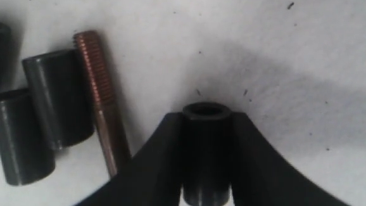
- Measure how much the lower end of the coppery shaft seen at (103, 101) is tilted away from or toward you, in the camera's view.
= 10° away from me
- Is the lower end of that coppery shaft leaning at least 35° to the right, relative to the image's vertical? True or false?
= false
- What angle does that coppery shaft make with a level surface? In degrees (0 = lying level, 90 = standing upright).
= 6°
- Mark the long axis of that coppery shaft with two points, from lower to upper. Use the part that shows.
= (121, 173) and (86, 31)
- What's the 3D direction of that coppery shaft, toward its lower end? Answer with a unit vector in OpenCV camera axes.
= x=0.22, y=0.95, z=0.23
